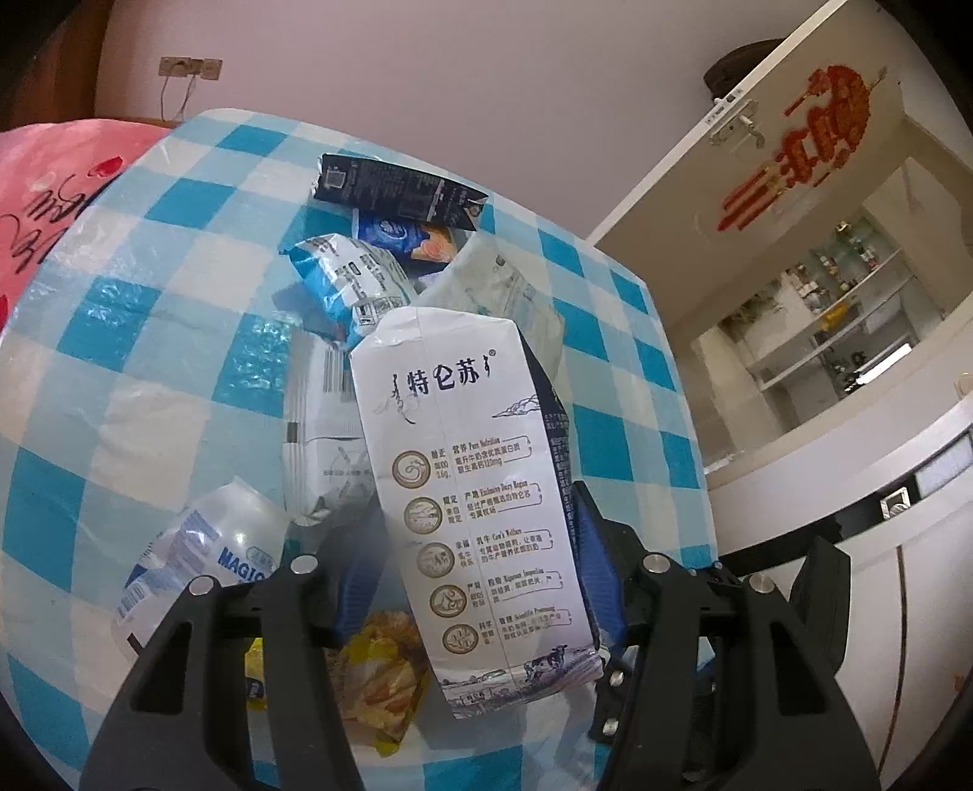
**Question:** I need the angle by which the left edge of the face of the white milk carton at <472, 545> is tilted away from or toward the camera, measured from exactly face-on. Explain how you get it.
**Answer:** Normal (right, down, forward): x=0.04, y=-0.19, z=-0.98
Result: 0°

